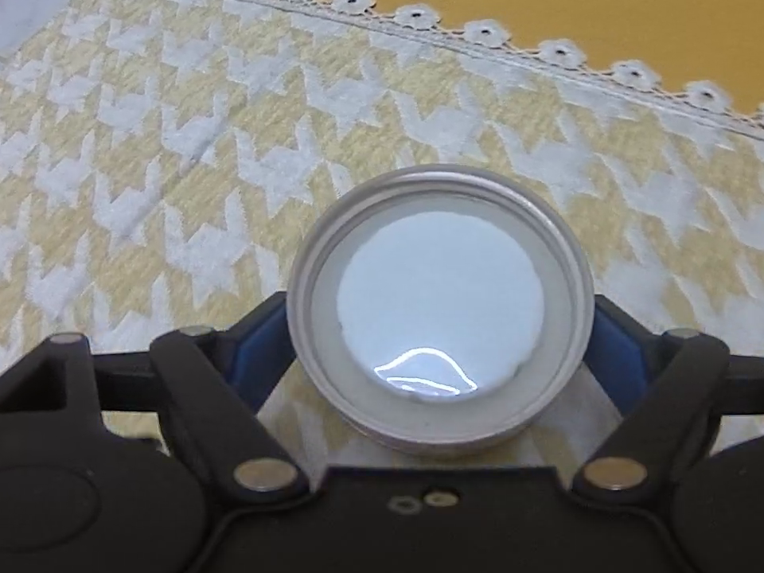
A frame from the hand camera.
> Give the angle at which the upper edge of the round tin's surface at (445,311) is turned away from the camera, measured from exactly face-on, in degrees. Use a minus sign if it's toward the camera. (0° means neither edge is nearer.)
17
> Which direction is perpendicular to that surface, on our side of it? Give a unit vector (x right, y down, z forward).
[-0.13, -0.33, -0.93]
